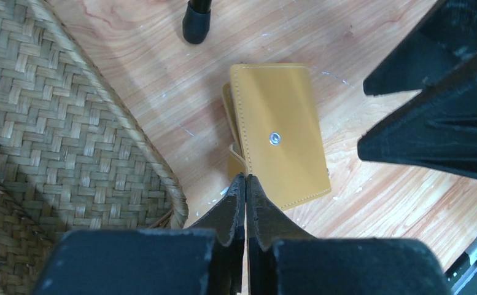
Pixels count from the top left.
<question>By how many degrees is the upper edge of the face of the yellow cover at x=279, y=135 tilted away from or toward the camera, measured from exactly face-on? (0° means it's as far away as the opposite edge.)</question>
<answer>away by 6°</answer>
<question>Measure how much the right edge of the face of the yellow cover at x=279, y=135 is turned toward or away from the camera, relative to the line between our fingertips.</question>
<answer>away by 26°</answer>
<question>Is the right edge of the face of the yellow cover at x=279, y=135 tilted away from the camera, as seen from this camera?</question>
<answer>yes</answer>
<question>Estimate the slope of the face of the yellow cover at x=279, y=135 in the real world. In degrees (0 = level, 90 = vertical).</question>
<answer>9°</answer>
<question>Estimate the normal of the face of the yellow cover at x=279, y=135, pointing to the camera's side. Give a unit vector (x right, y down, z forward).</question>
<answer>[0.42, -0.05, -0.91]</answer>
